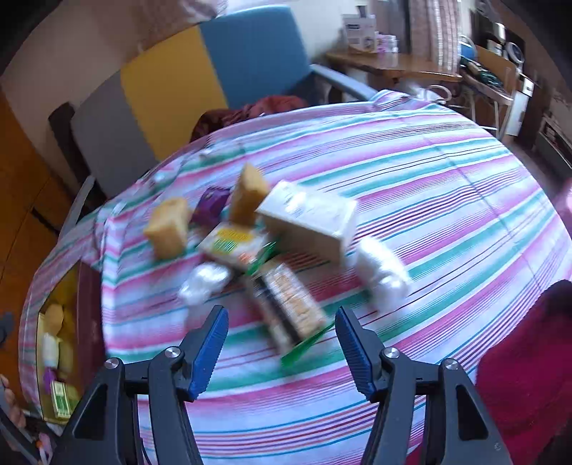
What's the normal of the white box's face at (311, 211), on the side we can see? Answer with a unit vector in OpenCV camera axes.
x=-0.20, y=-0.57, z=-0.80
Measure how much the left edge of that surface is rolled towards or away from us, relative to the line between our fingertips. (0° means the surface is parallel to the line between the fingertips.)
Away from us by 13 deg
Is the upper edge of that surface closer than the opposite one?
No
